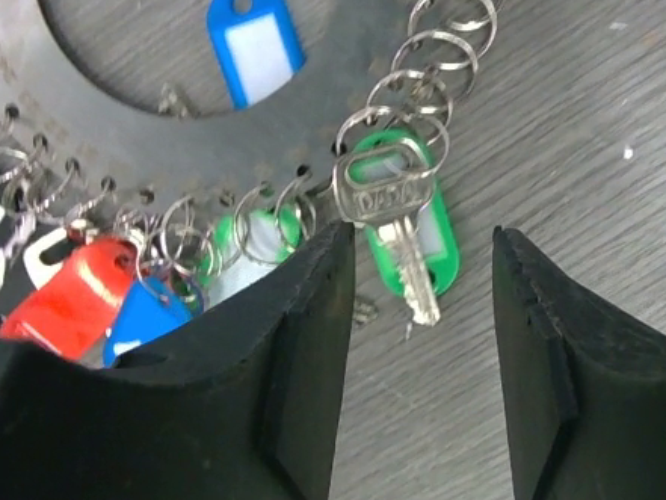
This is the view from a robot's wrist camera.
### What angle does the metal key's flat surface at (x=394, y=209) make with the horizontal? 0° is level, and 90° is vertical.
2 degrees

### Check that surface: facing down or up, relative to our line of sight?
Down

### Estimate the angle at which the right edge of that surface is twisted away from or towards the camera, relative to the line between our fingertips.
Towards the camera by 4 degrees

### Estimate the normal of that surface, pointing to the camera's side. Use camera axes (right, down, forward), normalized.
[-0.22, 0.24, -0.95]

